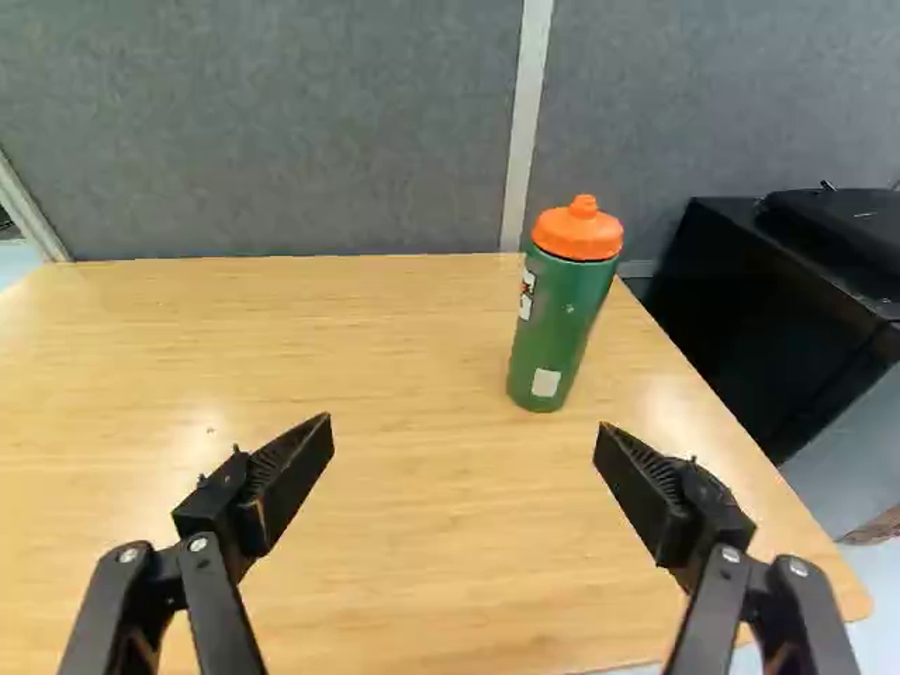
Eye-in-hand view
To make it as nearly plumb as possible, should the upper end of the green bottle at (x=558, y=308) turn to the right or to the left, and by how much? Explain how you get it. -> Ends: upper (x=590, y=195); lower (x=530, y=410)
Axis, lower to upper (right, down, forward): (0.03, -0.79, -0.61)
Up: (0.01, -0.77, -0.63)
Result: turn it 1 degree left
